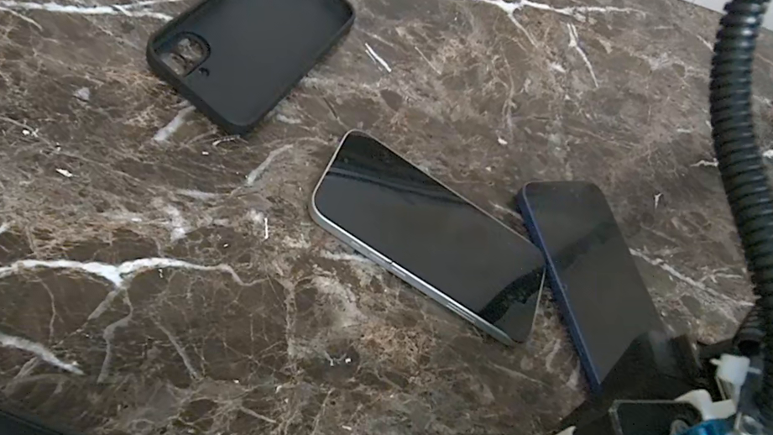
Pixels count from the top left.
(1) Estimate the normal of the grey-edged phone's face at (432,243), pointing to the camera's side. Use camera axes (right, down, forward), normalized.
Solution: (0.43, -0.51, -0.74)
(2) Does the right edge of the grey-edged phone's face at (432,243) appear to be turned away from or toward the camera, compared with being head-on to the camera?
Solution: Away from the camera.
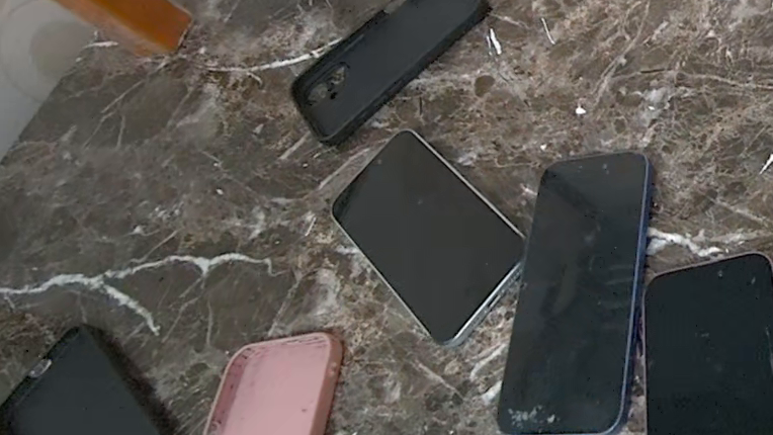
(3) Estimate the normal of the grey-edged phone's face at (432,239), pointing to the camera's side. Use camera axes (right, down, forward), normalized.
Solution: (-0.63, -0.41, -0.66)
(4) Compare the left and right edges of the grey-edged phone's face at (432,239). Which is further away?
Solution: The left edge.
